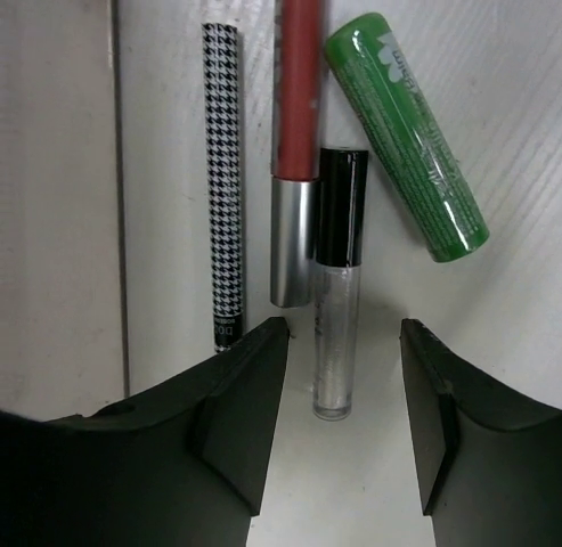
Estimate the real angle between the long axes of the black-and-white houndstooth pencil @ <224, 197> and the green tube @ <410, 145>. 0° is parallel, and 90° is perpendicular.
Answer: 34°
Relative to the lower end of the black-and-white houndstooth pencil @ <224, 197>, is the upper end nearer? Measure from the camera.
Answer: yes
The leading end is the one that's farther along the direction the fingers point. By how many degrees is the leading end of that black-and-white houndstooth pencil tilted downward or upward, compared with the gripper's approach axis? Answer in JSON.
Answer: {"direction": "up", "degrees": 57}
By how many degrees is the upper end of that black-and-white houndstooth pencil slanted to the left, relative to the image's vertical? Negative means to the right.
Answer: 2
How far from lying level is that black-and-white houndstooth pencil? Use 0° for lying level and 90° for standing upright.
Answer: 2°
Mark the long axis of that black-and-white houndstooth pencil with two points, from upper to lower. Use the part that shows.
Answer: <219, 24> and <230, 350>
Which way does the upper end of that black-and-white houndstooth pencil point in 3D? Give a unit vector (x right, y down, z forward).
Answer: x=0.00, y=-0.95, z=-0.31
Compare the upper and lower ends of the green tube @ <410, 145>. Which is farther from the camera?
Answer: lower
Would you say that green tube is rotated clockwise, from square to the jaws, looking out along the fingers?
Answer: no
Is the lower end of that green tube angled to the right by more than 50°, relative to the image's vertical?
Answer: no
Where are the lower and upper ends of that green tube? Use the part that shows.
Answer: <467, 254> and <347, 24>
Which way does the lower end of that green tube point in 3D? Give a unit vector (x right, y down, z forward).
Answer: x=0.55, y=0.80, z=0.22
